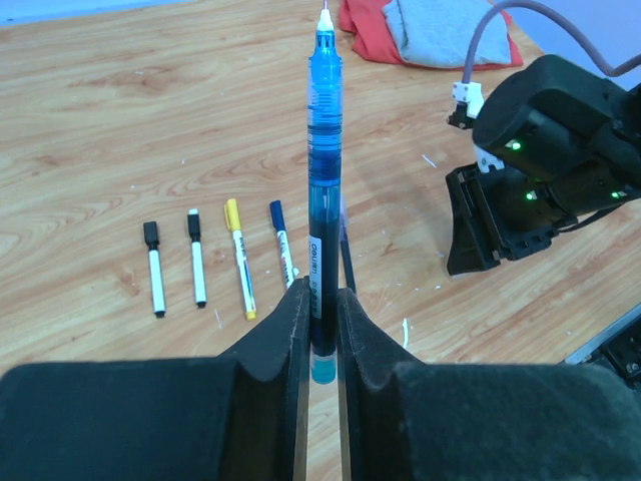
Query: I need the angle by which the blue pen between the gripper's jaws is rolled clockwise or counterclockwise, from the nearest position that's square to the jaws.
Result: 0 degrees.
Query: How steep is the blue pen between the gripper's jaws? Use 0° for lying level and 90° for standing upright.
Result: 49 degrees.
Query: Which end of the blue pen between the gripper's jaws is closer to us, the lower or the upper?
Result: The upper end.
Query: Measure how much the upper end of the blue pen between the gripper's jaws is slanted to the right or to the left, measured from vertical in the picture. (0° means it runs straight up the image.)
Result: 1 degree to the right.
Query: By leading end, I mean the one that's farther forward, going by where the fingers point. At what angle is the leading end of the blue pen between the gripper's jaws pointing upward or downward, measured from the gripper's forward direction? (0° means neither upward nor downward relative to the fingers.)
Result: 62 degrees upward.
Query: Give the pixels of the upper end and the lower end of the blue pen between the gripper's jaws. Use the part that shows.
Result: (326, 2) and (322, 383)
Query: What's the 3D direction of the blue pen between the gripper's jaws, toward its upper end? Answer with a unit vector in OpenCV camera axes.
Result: [0.01, -0.93, -0.36]
